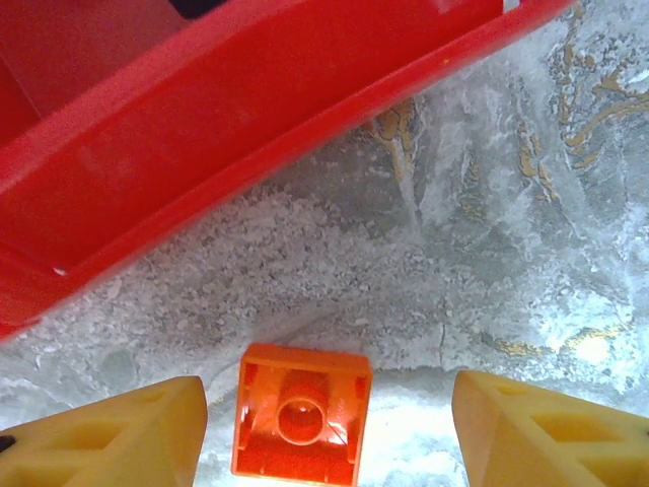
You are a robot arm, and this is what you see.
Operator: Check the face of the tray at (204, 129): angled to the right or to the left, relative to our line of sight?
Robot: to the right
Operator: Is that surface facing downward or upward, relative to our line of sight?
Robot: downward
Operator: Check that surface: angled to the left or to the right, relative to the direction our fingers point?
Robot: to the right
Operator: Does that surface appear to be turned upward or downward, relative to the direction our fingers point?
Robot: downward
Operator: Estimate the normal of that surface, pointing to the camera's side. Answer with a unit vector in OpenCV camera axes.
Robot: x=0.41, y=0.76, z=-0.51
